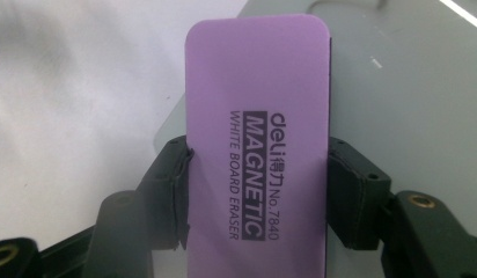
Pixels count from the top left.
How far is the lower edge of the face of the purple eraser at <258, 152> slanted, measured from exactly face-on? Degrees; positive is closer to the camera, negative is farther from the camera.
-5
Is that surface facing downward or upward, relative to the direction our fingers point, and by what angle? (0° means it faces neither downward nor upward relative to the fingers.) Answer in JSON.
{"direction": "up", "degrees": 16}
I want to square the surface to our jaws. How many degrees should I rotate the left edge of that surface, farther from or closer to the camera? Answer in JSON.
{"turn": "closer", "degrees": 9}
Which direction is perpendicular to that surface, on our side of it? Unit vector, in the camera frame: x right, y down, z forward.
x=-0.12, y=0.03, z=-0.99
